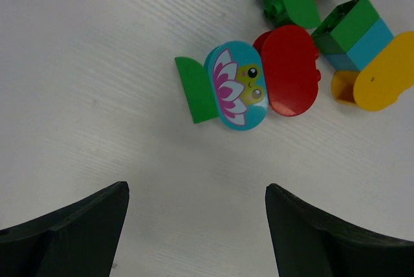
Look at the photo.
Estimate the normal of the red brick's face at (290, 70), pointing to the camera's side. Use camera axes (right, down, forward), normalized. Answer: (0.11, 0.27, -0.96)
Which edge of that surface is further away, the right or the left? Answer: right
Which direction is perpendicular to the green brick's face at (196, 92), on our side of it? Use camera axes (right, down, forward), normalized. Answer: (0.14, 0.26, -0.96)
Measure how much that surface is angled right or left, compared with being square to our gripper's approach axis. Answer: right by 9 deg
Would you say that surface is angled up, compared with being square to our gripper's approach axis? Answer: yes
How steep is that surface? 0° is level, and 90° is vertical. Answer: 2 deg
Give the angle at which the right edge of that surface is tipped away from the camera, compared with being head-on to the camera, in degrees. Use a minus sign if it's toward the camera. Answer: 6
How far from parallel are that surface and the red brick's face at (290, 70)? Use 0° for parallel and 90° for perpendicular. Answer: 2 deg
